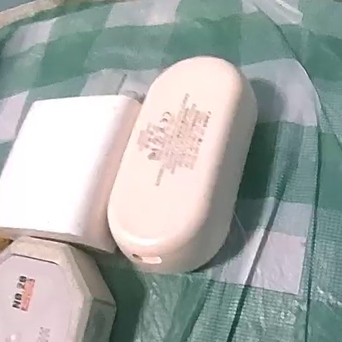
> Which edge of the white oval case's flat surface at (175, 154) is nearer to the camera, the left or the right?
The right edge
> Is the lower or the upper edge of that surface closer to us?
The lower edge
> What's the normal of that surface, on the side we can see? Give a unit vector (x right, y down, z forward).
[-0.30, -0.45, -0.84]
